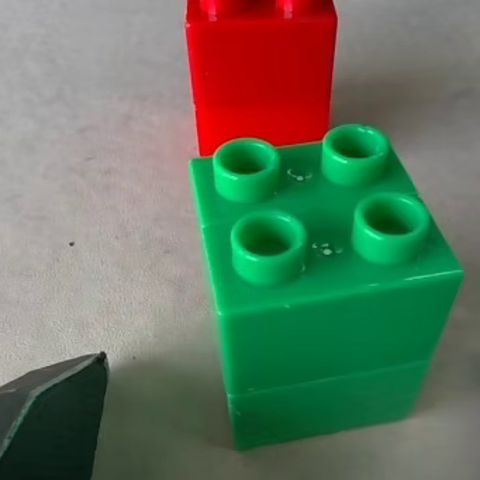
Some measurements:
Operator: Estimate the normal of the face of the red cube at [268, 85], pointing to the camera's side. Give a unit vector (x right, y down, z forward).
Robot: [-0.02, 0.76, -0.65]
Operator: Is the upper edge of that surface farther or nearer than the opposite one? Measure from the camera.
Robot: nearer
